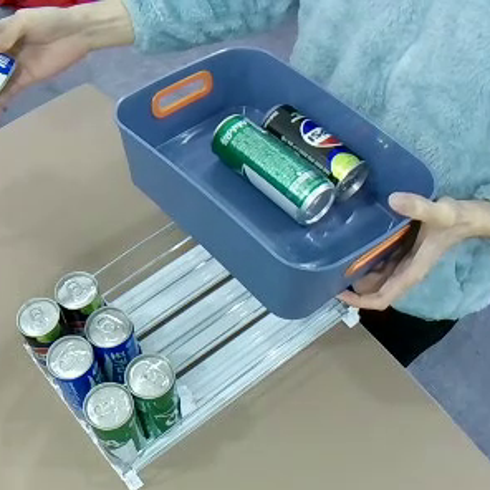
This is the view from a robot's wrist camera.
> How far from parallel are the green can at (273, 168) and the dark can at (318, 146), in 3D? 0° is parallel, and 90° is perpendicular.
1 degree
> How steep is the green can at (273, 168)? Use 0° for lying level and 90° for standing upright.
2 degrees
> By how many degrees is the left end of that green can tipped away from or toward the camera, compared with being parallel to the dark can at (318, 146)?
0 degrees
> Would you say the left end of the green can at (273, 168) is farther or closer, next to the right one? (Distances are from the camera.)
farther
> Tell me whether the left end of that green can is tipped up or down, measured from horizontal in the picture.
up
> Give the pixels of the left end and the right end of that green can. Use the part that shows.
(217, 126) and (327, 211)
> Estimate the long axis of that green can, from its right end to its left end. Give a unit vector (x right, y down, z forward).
x=-0.69, y=-0.61, z=0.39
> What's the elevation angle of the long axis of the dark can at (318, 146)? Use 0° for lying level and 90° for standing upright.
2 degrees
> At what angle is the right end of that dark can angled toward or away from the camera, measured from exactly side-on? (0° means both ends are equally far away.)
toward the camera by 24 degrees
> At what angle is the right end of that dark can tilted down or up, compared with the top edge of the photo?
down by 38 degrees
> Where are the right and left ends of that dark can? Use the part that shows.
(364, 183) and (271, 111)
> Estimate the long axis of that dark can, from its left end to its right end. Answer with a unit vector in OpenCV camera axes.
x=0.68, y=0.63, z=-0.39
